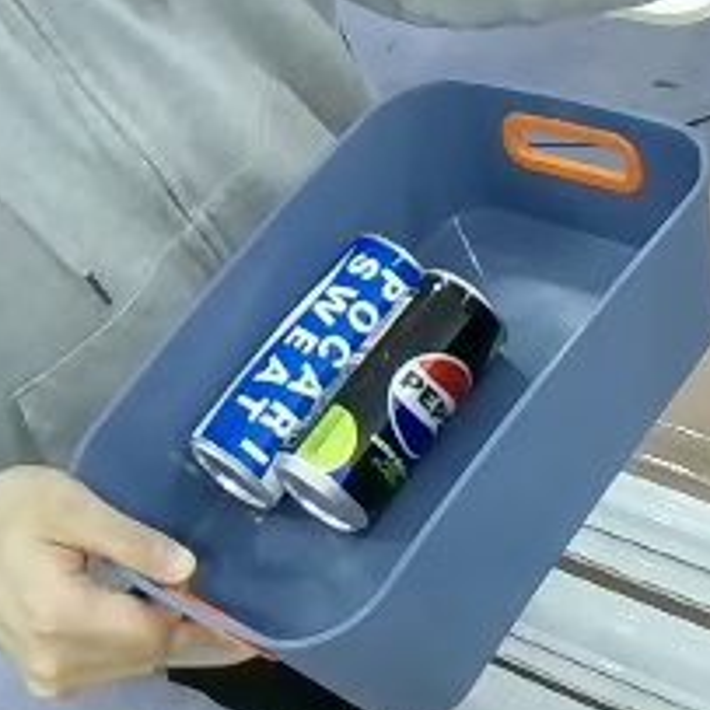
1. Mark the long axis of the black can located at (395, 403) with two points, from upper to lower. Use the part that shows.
(480, 295) and (312, 514)
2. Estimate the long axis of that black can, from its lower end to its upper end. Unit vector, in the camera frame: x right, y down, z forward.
[0.60, -0.74, 0.31]
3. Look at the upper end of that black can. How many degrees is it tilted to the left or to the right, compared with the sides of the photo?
38° right
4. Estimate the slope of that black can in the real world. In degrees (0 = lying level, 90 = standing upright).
1°
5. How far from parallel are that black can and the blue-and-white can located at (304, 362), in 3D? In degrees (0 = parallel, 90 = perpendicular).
3°
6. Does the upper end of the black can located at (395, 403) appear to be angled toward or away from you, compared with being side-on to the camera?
Away
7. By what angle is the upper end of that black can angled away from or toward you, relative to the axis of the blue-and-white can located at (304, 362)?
3° toward
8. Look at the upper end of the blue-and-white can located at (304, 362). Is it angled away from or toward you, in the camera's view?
Away
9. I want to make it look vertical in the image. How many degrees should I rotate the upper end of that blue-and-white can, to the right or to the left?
Turn it 39° left
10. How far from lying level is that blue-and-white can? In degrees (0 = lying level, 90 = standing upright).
3°
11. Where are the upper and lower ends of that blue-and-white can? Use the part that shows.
(400, 246) and (212, 480)
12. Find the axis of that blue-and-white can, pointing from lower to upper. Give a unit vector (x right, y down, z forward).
[0.59, -0.73, 0.36]
